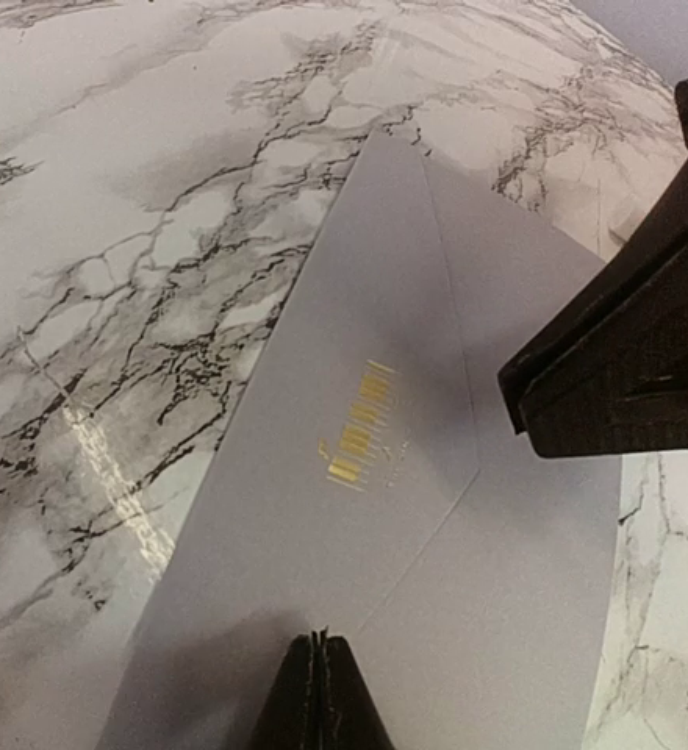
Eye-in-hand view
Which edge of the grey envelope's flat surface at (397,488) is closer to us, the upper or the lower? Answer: the lower edge
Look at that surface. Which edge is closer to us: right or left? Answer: the left edge
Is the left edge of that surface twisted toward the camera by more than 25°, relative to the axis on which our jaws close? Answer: no
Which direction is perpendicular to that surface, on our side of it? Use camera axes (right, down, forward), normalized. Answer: [0.30, -0.45, -0.84]
